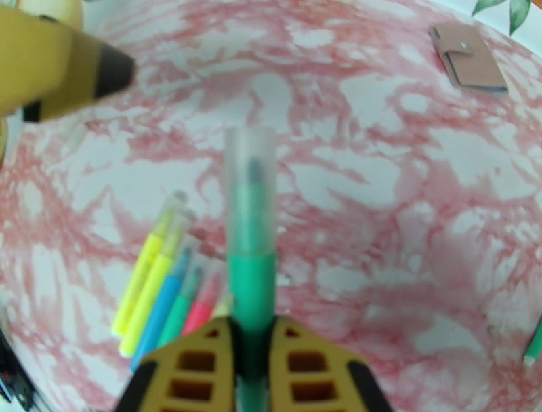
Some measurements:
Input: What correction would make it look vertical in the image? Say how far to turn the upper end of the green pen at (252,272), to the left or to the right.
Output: turn it 1° to the right
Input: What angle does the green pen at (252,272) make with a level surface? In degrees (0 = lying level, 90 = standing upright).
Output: 25°
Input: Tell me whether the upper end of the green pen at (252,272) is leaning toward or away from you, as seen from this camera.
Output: toward me
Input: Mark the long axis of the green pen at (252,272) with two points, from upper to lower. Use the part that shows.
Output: (250,127) and (256,411)
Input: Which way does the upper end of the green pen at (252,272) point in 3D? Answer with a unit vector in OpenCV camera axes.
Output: (-0.01, -0.99, -0.12)
